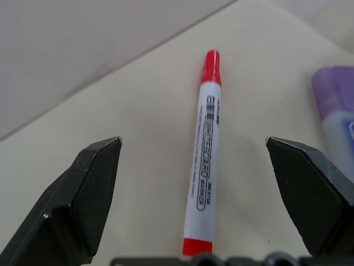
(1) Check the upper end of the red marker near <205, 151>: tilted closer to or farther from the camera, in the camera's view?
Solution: Farther
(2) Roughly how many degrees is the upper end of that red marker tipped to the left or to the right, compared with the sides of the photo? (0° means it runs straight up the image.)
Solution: 4 degrees right
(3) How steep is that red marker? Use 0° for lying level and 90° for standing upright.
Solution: 2 degrees
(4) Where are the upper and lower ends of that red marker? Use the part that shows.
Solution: <212, 50> and <198, 258>
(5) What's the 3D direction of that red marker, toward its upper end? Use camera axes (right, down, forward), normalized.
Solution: [0.12, -0.89, 0.43]
